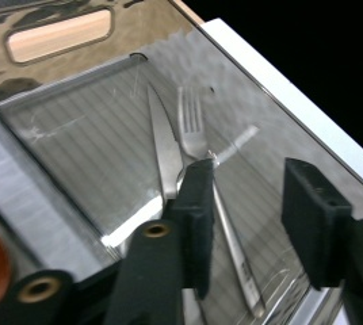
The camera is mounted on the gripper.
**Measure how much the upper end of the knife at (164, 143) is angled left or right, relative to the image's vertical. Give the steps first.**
Ends: upper (153, 85); lower (175, 200)
Result: Left by 11 deg

